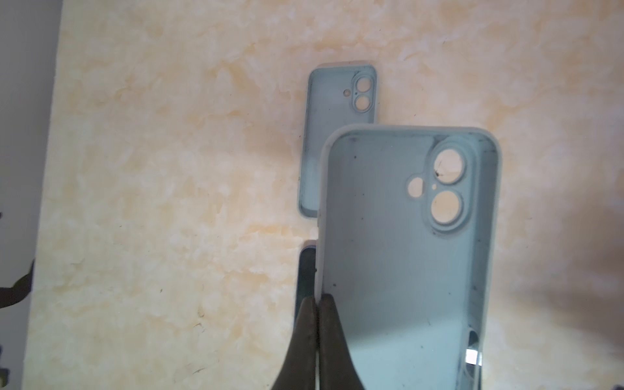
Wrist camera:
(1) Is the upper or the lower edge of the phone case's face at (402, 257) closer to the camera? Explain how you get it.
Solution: Normal (right, down, forward): x=0.04, y=0.15, z=-0.99
Result: Upper.
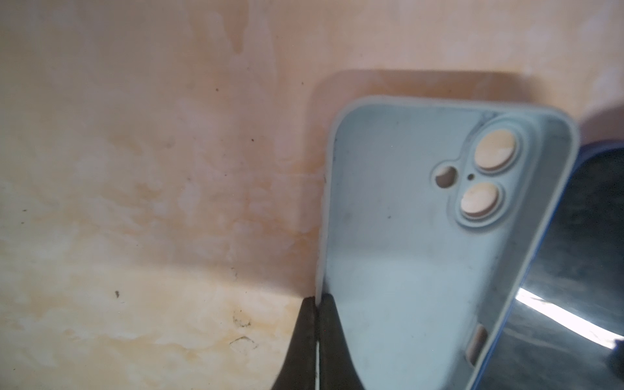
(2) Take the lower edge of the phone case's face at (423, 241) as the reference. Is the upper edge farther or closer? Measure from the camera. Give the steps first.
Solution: Normal (right, down, forward): x=-0.04, y=0.37, z=-0.93
Result: Closer.
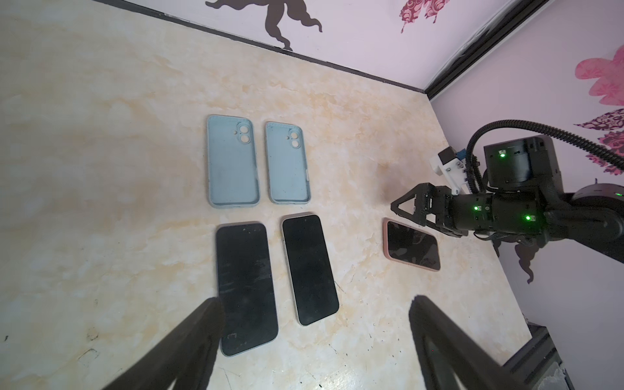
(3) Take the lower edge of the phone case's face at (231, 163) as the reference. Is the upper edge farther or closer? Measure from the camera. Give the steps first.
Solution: Normal (right, down, forward): x=0.42, y=-0.35, z=-0.84
Result: Farther.
